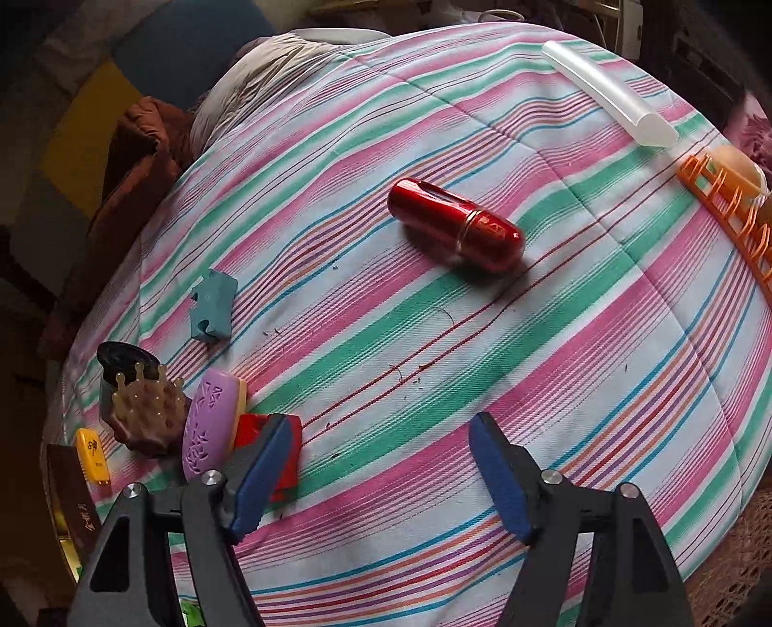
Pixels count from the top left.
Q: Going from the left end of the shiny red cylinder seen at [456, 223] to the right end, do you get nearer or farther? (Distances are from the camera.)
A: nearer
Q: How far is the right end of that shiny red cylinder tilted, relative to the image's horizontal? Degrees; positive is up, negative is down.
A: -29
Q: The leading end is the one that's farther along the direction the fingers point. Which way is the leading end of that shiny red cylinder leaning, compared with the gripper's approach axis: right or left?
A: left
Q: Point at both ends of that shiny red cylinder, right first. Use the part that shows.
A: [519, 261] and [391, 189]
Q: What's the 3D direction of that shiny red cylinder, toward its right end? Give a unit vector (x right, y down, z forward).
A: x=0.72, y=0.57, z=-0.40
